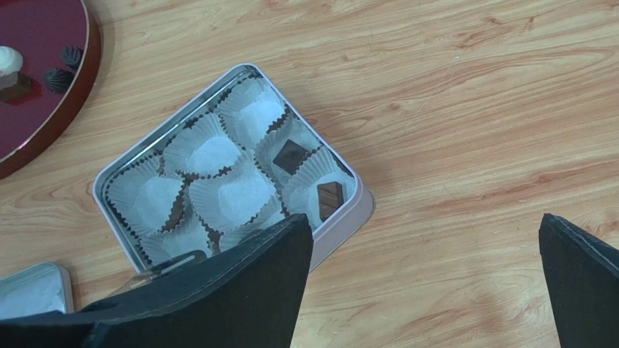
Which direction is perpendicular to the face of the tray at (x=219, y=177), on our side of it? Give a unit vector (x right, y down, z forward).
x=-0.33, y=-0.38, z=-0.86
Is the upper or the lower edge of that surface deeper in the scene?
upper
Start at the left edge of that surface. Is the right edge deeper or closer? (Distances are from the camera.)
closer
